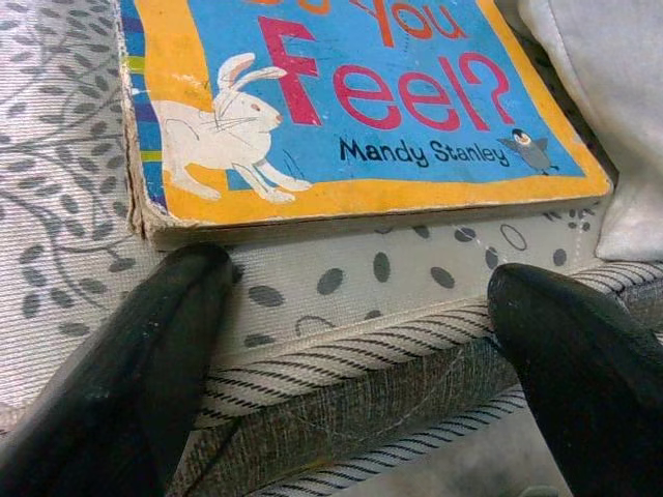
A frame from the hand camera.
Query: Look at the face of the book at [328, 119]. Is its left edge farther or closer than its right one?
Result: Closer
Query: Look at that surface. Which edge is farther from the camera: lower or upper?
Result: Upper
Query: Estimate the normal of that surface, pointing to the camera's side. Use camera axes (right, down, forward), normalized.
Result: [0.35, -0.44, -0.82]
